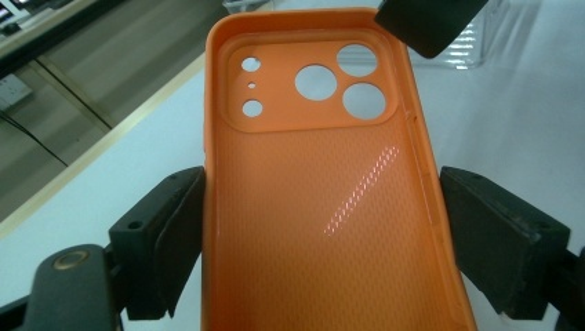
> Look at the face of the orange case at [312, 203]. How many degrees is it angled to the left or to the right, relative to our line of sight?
Right by 4°
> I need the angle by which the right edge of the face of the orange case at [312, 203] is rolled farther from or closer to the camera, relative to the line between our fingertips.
0°
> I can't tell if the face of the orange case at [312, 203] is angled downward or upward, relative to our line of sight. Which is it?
Up
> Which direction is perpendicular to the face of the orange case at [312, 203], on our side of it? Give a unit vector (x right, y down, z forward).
x=0.01, y=-0.31, z=-0.95
